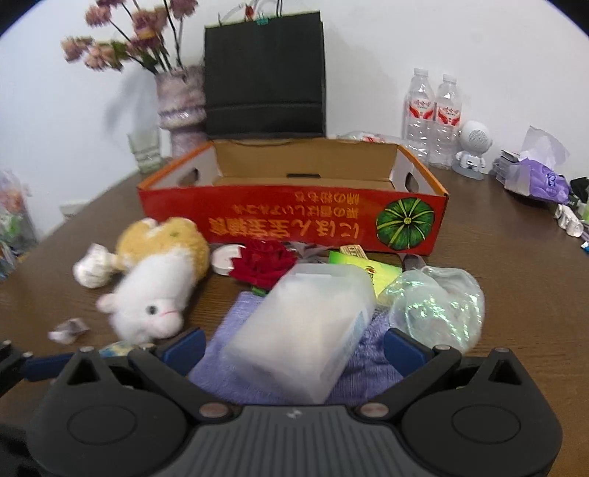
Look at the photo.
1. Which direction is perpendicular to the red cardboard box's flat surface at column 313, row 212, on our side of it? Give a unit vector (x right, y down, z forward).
(-0.14, 0.56, -0.82)
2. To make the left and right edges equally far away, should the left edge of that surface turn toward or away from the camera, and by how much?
Turn it toward the camera by 5°.
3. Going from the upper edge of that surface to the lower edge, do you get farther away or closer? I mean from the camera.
Farther away.
